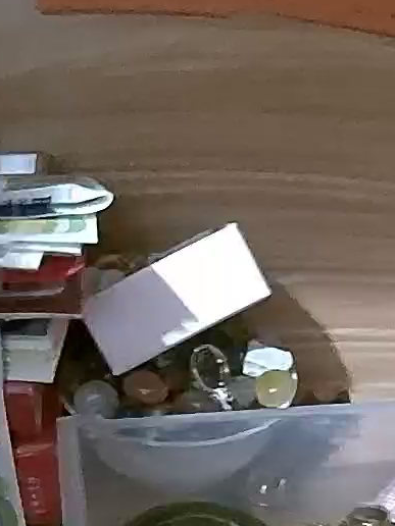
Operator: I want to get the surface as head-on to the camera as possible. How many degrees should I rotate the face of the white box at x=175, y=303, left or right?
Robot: Turn it 4 degrees left.
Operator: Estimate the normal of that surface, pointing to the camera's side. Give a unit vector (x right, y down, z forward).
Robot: (0.10, 0.07, -0.99)
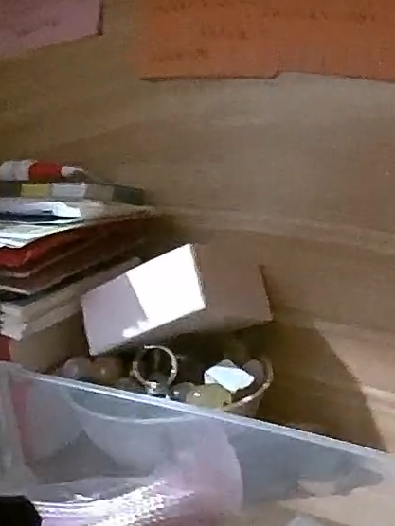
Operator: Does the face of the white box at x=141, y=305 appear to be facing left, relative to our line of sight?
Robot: Yes.
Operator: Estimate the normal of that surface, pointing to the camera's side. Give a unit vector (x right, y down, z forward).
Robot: (-0.53, -0.11, -0.84)
